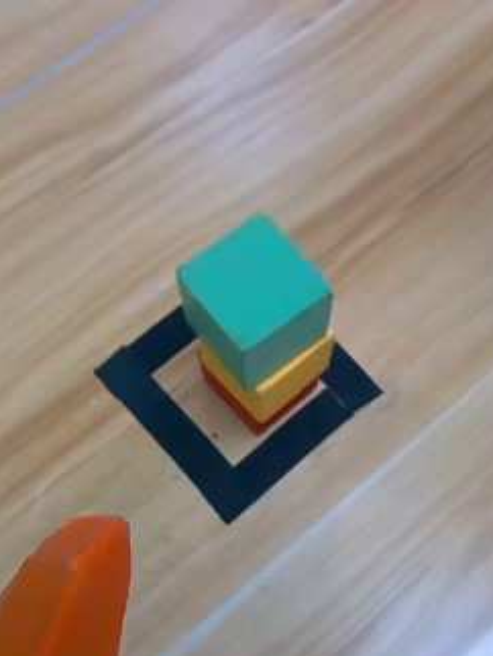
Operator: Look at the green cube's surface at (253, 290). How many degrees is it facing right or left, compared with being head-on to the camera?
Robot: right by 1 degree
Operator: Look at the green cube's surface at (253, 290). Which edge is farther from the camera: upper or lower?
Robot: the upper edge
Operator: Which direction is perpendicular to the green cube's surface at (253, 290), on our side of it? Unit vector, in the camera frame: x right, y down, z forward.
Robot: [0.01, -0.42, -0.91]
